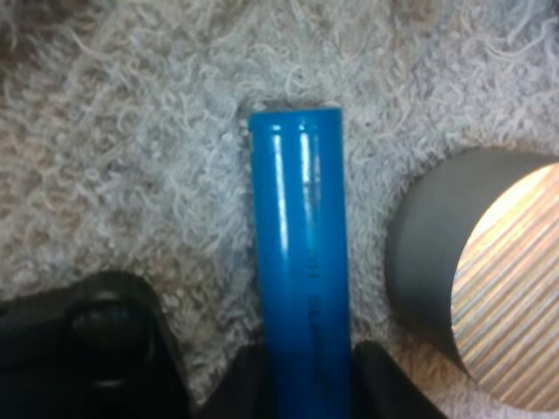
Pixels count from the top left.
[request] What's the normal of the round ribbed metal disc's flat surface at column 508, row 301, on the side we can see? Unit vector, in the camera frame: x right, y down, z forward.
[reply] [0.19, 0.18, -0.97]
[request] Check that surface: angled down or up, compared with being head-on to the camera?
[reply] Down
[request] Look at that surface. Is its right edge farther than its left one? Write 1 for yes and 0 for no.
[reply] 1
